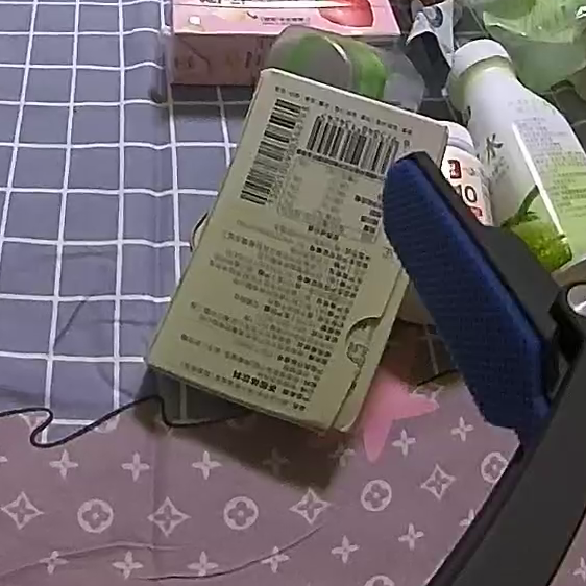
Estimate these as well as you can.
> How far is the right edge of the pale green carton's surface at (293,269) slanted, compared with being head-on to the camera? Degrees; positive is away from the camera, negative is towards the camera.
1
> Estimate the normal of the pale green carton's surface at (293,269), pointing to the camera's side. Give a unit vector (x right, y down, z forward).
x=0.01, y=0.08, z=-1.00
